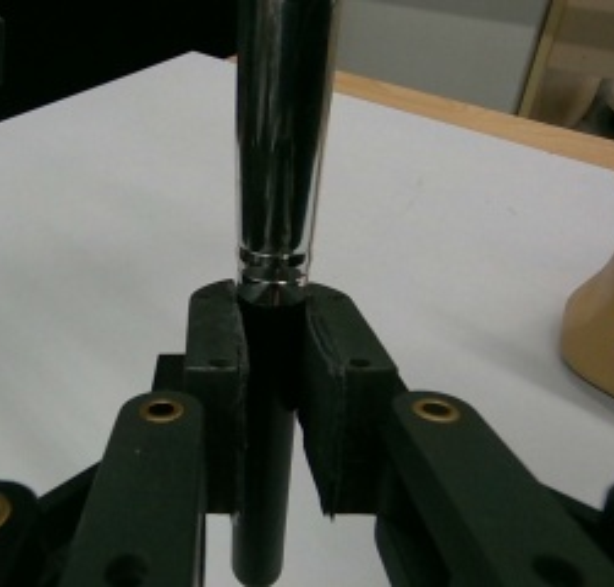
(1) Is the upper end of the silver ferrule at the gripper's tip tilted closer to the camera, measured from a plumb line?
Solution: no
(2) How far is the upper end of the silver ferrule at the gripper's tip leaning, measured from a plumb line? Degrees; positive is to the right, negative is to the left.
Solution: 2
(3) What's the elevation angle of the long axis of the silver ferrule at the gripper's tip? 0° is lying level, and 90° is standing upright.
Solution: 81°
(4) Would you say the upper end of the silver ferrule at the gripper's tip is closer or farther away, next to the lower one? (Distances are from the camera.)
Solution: closer
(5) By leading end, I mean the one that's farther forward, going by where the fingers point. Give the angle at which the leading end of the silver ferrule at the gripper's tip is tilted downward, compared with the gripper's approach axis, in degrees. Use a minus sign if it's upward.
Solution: 75
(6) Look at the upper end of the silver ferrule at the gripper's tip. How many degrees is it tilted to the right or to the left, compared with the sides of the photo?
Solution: right by 3°
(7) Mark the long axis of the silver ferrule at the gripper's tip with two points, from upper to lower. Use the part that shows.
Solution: 288,0 and 274,305
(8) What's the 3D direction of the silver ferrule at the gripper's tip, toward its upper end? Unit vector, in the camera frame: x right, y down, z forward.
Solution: (0.07, -0.84, -0.53)
